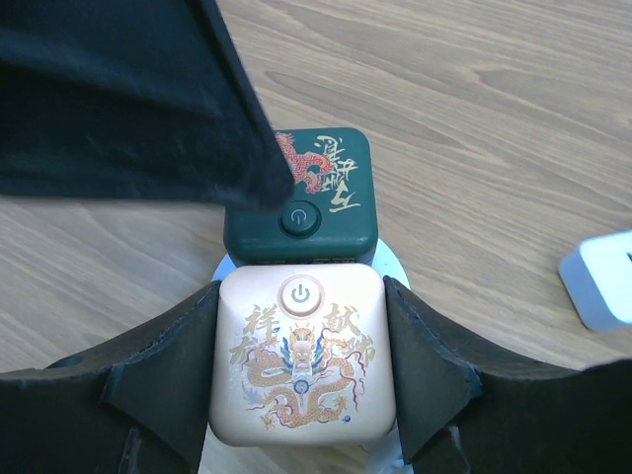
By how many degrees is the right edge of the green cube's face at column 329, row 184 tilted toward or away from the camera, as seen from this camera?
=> 1° toward the camera.
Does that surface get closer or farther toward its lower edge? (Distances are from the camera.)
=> Closer.
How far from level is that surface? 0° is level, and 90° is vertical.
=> 2°.
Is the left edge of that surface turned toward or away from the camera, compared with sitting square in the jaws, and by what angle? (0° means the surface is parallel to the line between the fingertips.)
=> 2° away from the camera.
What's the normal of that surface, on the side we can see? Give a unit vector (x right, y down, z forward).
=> [-0.04, -0.38, -0.92]
